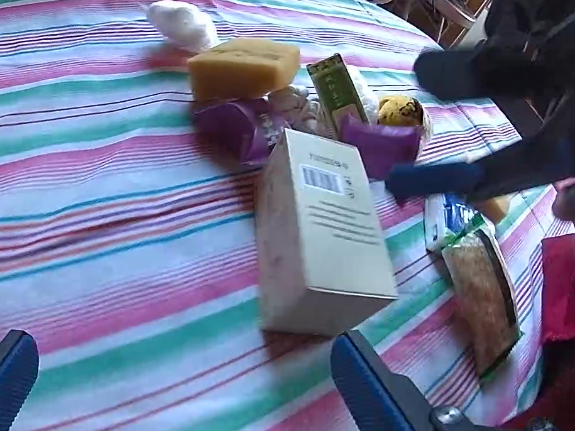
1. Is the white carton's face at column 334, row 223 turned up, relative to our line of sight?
yep
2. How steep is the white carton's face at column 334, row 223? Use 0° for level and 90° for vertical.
4°
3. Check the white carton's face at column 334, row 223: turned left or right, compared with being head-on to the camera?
right
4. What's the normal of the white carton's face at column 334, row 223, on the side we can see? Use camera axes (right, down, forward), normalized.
(0.39, -0.55, -0.73)
